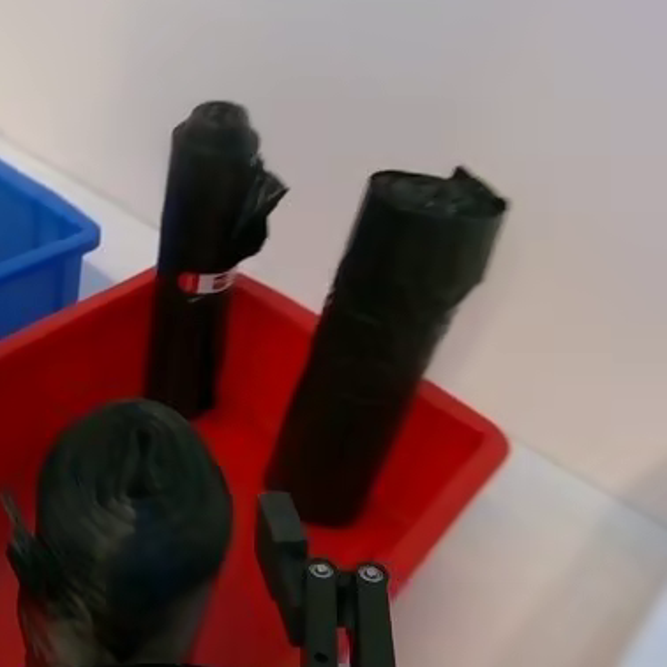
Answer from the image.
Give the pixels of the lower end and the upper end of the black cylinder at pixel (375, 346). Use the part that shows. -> (304, 519) and (447, 165)
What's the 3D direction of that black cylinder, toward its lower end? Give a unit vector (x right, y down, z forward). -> x=-0.27, y=0.79, z=0.55
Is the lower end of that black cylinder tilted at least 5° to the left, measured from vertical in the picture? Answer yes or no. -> Yes.
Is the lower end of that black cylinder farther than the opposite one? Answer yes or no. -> Yes.
